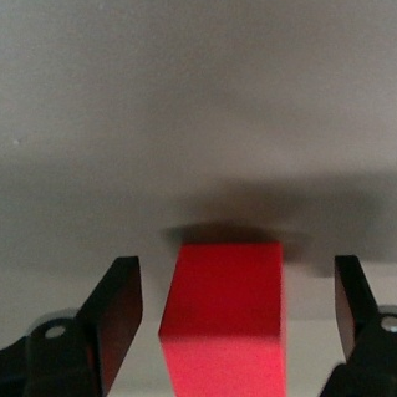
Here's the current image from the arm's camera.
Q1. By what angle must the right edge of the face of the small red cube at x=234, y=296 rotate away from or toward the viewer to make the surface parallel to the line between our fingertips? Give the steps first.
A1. Normal (right, down, forward): (-0.14, -0.74, -0.66)
Line between the fingertips: (0.99, 0.00, -0.14)
Result: turn it 3 degrees away from the viewer

